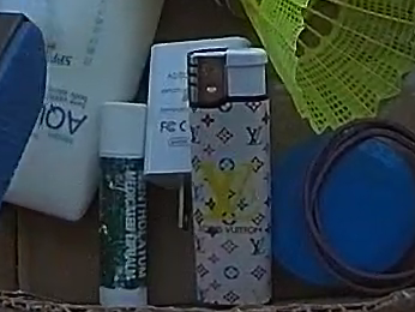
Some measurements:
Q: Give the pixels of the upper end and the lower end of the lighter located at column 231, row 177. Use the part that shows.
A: column 229, row 48 and column 234, row 305
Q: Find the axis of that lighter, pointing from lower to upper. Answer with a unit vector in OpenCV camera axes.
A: x=-0.02, y=-0.97, z=-0.26
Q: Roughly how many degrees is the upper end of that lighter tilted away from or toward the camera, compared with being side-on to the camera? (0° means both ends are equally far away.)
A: 17 degrees toward the camera
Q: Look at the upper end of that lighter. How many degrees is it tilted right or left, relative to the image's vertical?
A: 1 degree left
